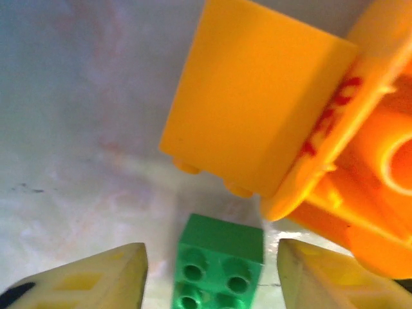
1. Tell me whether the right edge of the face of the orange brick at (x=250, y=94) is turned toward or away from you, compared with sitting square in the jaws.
Toward
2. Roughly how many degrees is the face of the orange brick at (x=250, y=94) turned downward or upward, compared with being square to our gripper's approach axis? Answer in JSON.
{"direction": "up", "degrees": 4}
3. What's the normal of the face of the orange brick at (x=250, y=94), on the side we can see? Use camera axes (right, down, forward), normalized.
(-0.23, 0.34, -0.91)
